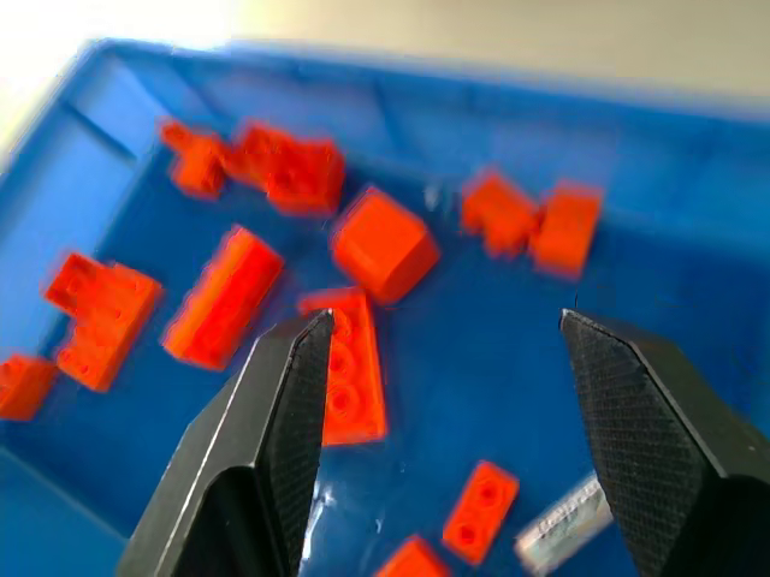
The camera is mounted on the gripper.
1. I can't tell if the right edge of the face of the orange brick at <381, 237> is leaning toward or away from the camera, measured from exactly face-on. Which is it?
Toward
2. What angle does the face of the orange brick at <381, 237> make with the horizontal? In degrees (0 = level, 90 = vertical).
5 deg
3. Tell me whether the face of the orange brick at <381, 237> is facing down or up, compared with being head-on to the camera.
Up
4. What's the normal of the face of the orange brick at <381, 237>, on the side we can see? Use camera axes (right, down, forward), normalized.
x=-0.21, y=-0.28, z=-0.94
